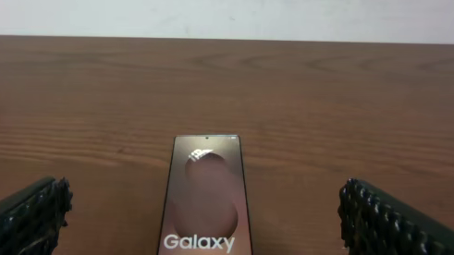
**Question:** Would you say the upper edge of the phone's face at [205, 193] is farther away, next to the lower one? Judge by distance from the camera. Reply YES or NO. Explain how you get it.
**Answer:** Normal (right, down, forward): [0.03, -0.76, -0.65]
Result: YES

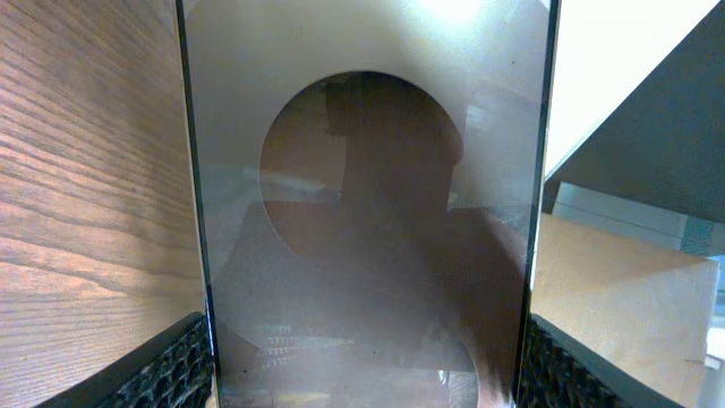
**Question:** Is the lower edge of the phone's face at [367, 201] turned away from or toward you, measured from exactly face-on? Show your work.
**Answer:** Normal (right, down, forward): [0.00, 0.22, -0.97]
Result: Away.

